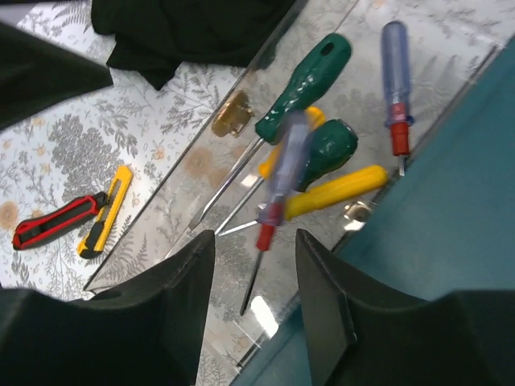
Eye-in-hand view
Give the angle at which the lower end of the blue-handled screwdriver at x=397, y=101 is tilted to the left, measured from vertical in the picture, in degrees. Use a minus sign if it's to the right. -3
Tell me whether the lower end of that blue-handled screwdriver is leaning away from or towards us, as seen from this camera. towards
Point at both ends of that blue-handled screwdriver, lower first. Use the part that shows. x=401, y=175 and x=393, y=21
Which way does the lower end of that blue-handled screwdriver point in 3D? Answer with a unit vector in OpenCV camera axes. (0.00, 0.99, -0.12)
